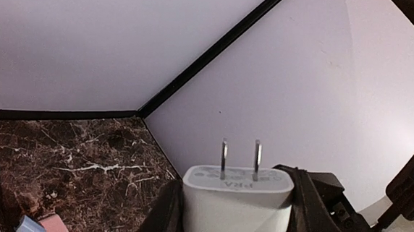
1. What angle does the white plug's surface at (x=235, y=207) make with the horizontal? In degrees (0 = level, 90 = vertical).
81°
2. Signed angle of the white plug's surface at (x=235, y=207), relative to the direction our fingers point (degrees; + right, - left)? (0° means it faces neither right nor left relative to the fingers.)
-1
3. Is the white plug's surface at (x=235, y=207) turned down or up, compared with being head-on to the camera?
down
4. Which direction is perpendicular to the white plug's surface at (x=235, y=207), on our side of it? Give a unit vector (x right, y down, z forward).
(-0.07, 0.14, -0.99)
